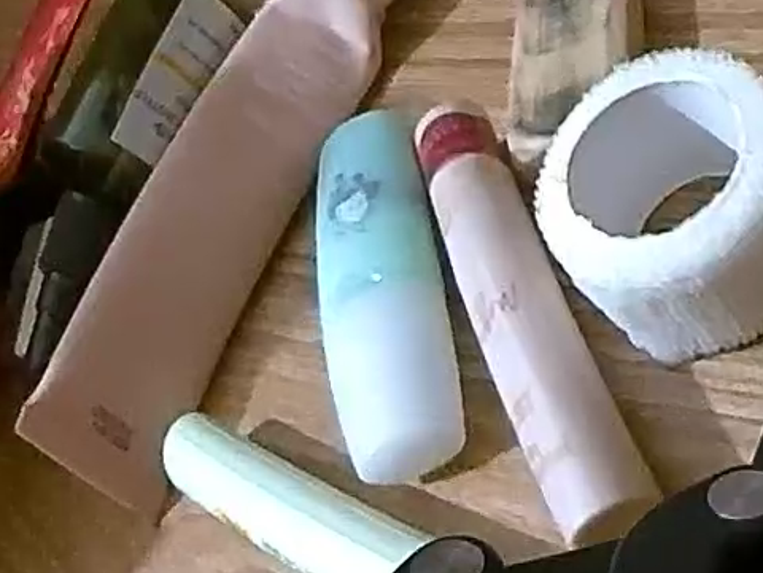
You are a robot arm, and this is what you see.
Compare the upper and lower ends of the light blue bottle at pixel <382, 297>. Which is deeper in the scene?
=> the upper end
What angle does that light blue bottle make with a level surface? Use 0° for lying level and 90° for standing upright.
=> 0°
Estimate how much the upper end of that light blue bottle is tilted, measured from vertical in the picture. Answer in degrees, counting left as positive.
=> 7
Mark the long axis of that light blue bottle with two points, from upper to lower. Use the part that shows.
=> <366, 112> and <414, 480>
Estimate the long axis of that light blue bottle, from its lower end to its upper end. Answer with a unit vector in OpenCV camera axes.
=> x=-0.08, y=-0.79, z=0.60
